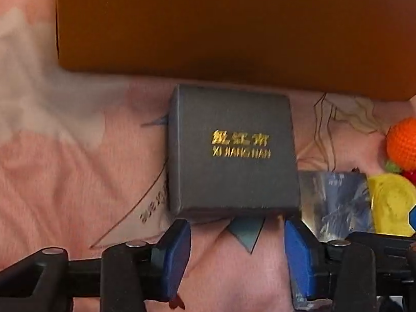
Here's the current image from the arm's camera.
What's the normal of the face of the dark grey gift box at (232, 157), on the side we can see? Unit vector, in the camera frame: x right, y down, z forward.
x=0.29, y=-0.28, z=-0.92

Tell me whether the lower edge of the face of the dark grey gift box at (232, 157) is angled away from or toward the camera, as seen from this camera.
toward the camera

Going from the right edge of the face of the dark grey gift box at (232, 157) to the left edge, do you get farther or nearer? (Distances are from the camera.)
nearer

